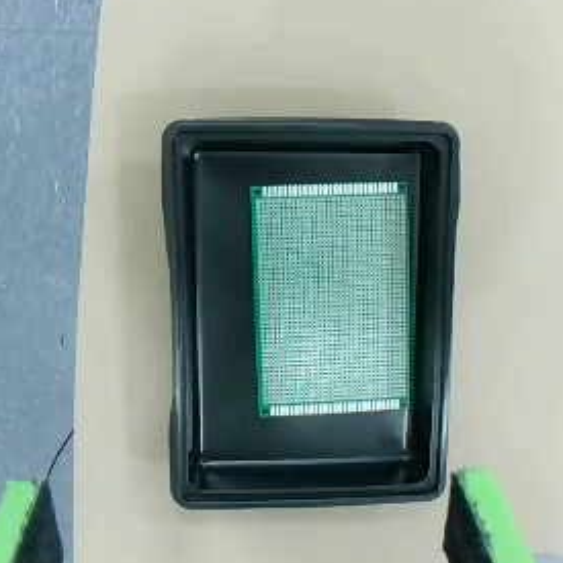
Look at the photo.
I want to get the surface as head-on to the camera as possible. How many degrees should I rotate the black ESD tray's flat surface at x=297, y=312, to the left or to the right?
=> turn it 5 degrees to the left
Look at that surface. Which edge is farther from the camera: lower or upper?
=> the lower edge
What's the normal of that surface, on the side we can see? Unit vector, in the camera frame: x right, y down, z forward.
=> [0.06, 0.17, -0.98]
